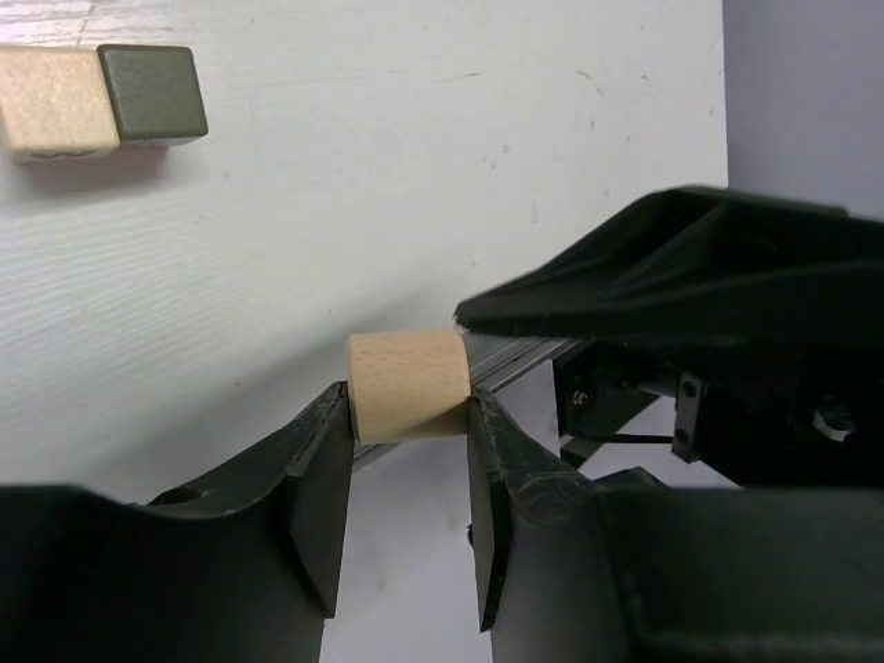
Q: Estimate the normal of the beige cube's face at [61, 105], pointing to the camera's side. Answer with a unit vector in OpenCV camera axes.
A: x=0.65, y=0.12, z=-0.75
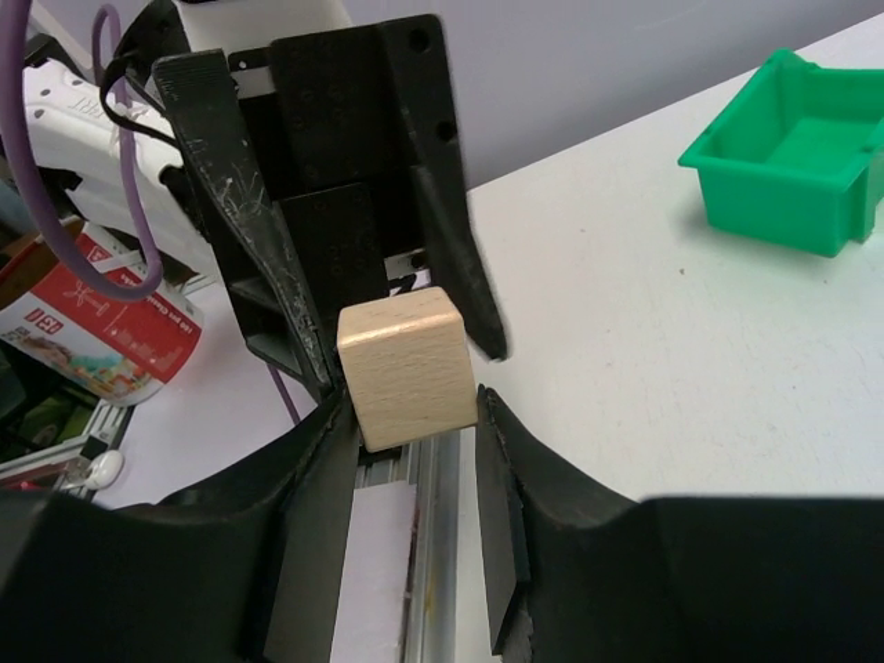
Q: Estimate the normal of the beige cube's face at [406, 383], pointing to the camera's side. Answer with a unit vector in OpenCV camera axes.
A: x=0.19, y=0.35, z=-0.92
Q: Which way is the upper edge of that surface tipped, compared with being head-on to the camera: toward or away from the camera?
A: Toward.
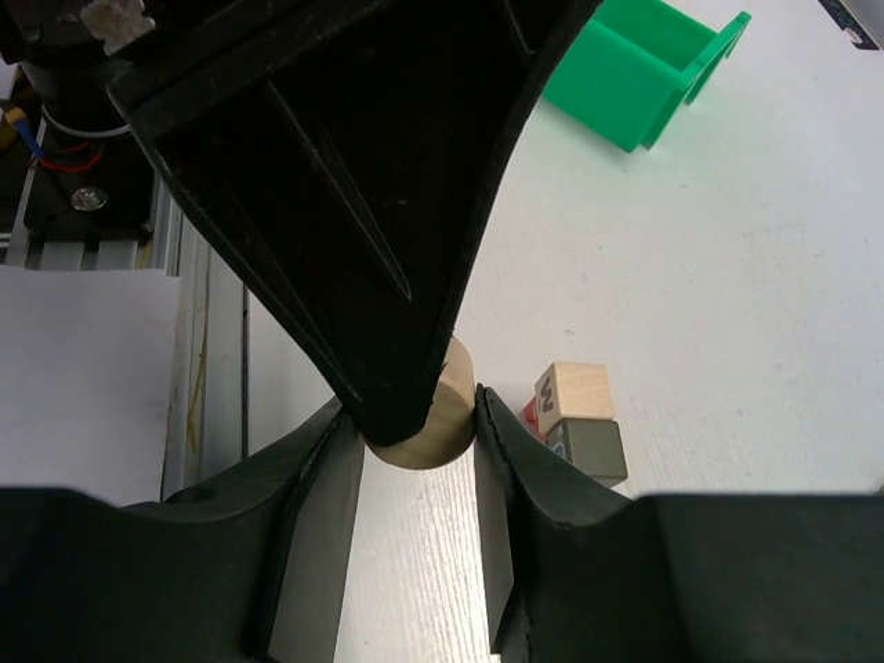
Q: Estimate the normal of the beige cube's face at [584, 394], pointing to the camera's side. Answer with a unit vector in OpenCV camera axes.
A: x=0.19, y=-0.48, z=-0.86
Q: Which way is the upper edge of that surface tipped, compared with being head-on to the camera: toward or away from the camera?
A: Away.
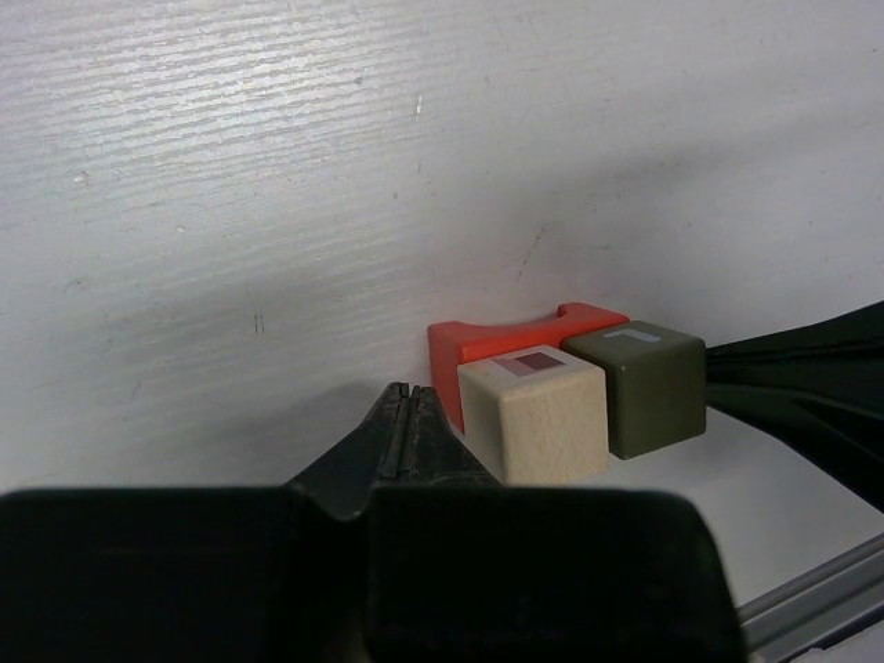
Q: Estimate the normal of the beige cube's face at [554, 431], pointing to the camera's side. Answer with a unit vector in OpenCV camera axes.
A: x=0.33, y=0.19, z=-0.93
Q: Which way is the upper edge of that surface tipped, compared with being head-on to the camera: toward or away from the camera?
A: Toward.
